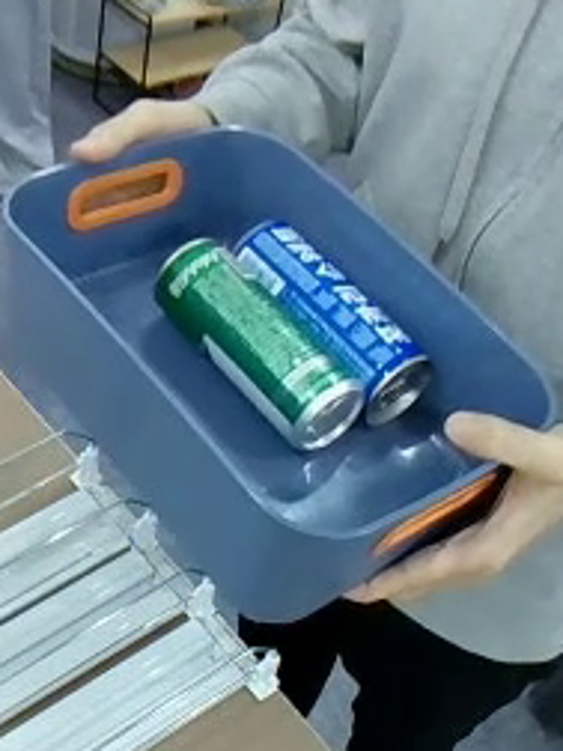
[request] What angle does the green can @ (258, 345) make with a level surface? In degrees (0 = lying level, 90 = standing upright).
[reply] 2°
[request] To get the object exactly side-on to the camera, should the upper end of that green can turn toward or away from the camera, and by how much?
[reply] turn it 27° toward the camera
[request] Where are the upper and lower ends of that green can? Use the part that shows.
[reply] (169, 259) and (344, 433)
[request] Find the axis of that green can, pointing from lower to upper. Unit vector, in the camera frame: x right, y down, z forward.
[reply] [-0.63, -0.66, 0.41]
